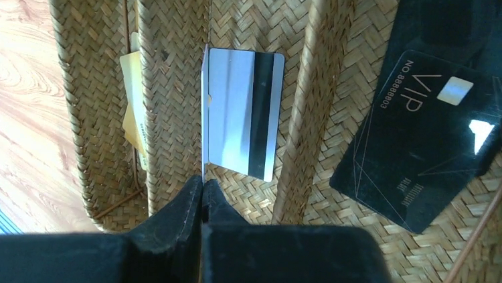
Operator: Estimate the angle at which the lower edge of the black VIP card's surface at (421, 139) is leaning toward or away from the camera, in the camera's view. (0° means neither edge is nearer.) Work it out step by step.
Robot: Normal (right, down, forward): x=-0.47, y=0.32, z=-0.82
Result: 19 degrees away from the camera.
